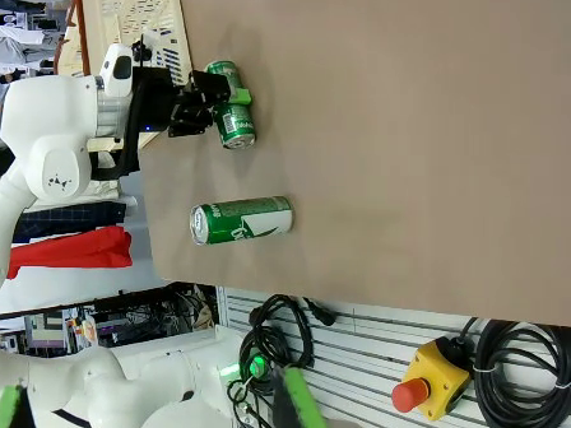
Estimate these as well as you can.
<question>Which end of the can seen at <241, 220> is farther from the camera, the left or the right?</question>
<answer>the right end</answer>
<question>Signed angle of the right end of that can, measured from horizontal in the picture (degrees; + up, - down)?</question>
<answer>7</answer>
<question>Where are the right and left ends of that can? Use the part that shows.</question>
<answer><292, 214> and <190, 226></answer>
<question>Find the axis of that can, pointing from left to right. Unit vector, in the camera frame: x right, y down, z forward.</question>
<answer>[0.84, -0.10, 0.53]</answer>
